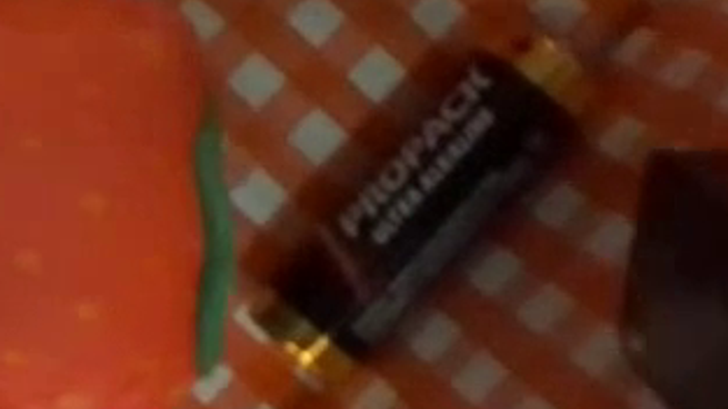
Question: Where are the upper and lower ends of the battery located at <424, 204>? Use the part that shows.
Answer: <566, 48> and <287, 356>

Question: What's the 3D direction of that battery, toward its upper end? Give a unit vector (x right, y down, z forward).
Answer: [0.65, -0.75, 0.11]

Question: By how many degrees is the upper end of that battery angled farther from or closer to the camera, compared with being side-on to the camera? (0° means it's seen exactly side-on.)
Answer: Farther by 8 degrees.

